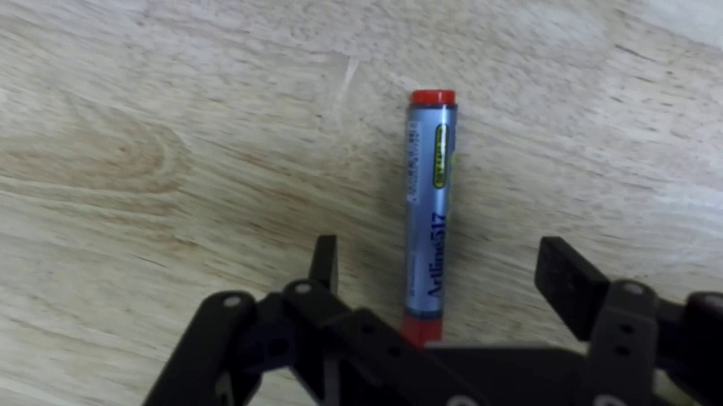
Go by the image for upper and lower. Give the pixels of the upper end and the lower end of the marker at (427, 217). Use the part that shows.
(433, 89) and (422, 346)
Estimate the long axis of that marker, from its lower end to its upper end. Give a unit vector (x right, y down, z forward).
x=0.00, y=-0.97, z=-0.22
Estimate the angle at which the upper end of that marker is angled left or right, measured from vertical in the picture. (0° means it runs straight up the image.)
2° right
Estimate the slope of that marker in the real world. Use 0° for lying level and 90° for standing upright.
1°
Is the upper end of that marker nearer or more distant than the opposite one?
nearer
